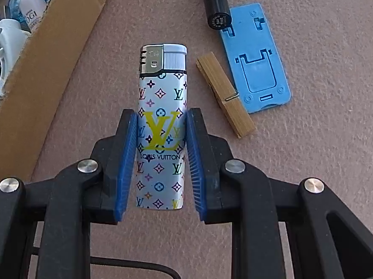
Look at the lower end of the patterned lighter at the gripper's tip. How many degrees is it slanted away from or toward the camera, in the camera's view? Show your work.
Ends: lower (162,209); upper (162,44)
Axis, upper to lower (right, down, forward): [0.00, 0.99, 0.12]
Result: Away by 5°.
